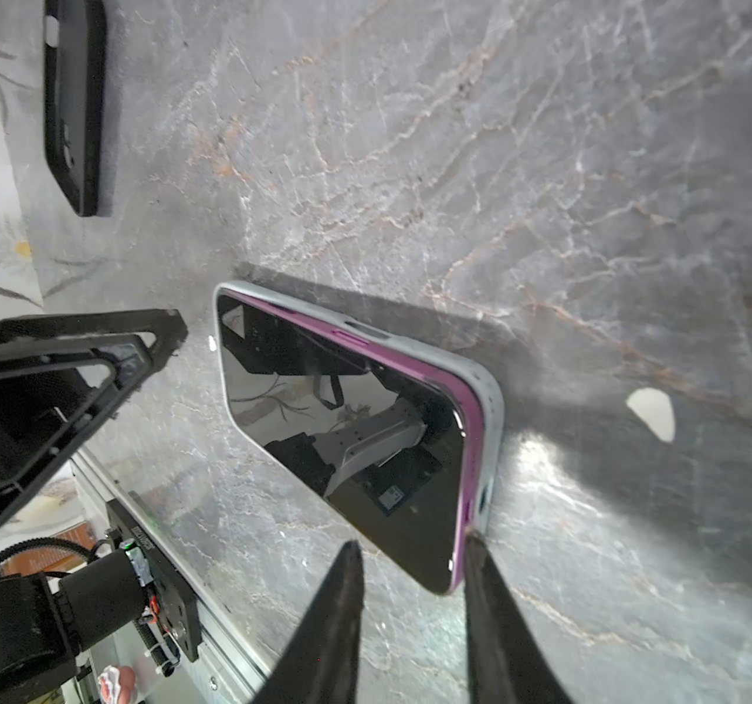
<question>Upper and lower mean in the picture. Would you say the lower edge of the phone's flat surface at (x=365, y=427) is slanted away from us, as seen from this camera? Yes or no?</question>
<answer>Yes.</answer>
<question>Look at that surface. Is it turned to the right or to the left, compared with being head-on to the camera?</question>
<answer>Left.</answer>
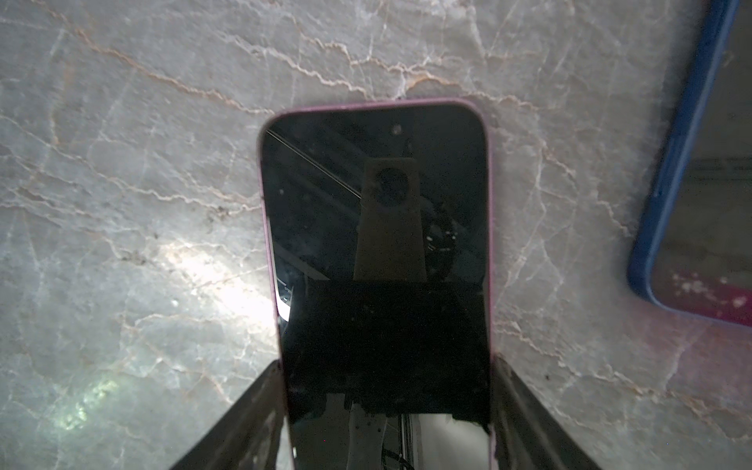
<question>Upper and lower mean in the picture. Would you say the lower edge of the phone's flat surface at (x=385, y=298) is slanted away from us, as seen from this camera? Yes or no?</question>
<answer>Yes.</answer>
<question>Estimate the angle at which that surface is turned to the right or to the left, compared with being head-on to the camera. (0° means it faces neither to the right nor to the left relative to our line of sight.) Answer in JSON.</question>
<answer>{"direction": "left", "degrees": 1}</answer>
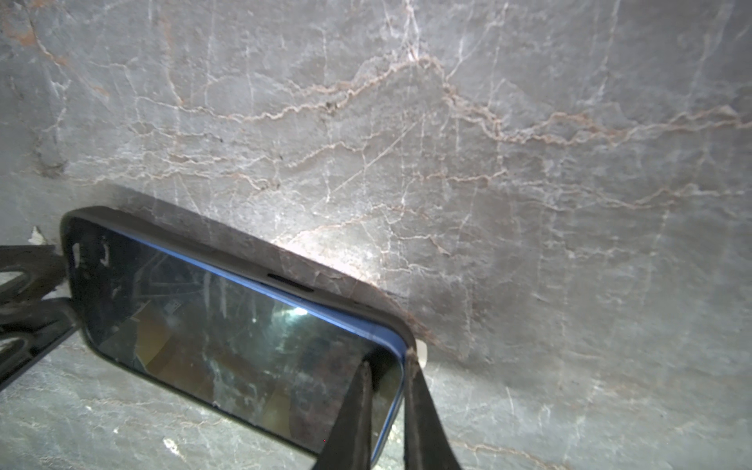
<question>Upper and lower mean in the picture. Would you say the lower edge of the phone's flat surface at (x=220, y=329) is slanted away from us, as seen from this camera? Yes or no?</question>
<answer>Yes.</answer>
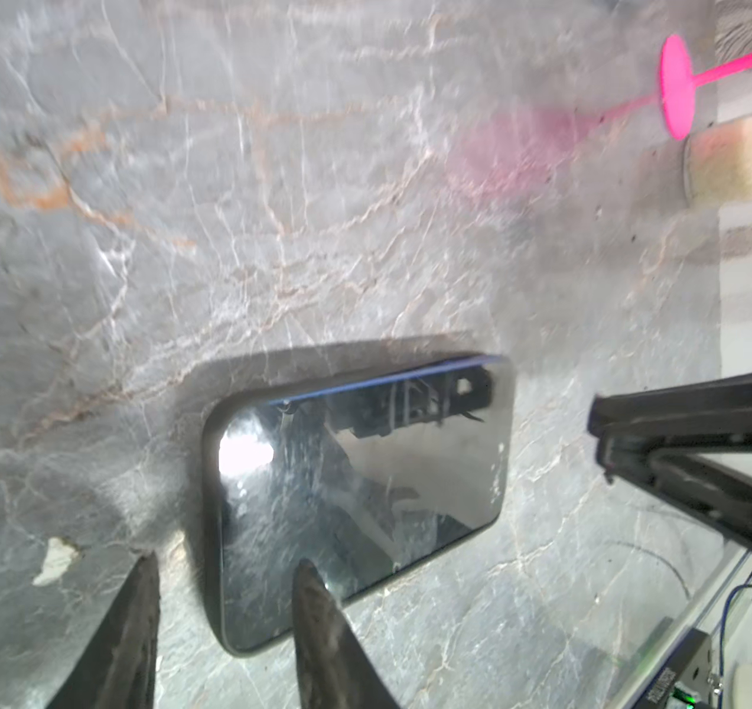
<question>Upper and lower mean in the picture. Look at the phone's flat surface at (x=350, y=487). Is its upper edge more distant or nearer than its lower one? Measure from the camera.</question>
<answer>Nearer.</answer>
